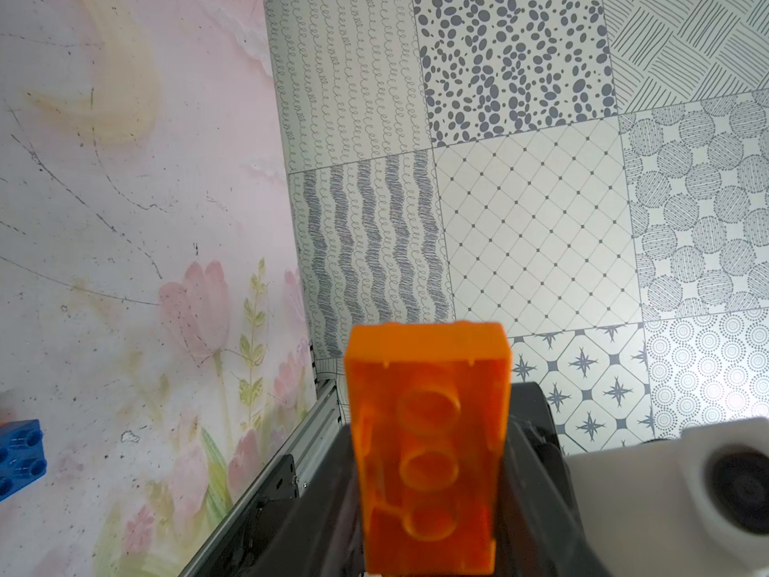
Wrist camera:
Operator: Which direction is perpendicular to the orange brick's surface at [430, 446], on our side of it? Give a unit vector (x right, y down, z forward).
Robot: x=-0.08, y=0.38, z=-0.92
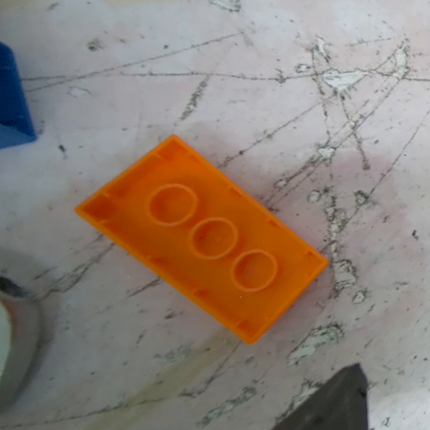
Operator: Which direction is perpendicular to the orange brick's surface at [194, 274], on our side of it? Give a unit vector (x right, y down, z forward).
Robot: x=-0.26, y=-0.16, z=-0.95
